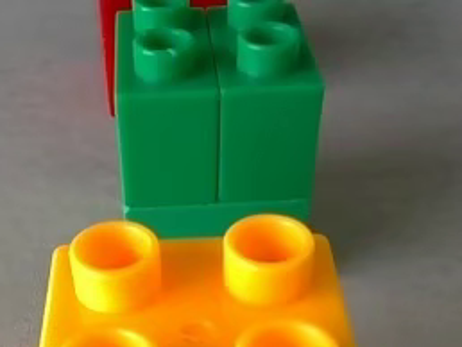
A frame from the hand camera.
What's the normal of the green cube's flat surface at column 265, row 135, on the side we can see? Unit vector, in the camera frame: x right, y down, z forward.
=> (0.09, 0.49, -0.86)
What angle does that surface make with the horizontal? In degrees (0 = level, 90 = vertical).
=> 85 deg
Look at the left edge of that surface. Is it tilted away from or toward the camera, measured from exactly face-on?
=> toward
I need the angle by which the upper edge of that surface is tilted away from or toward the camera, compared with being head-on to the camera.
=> 27 deg toward
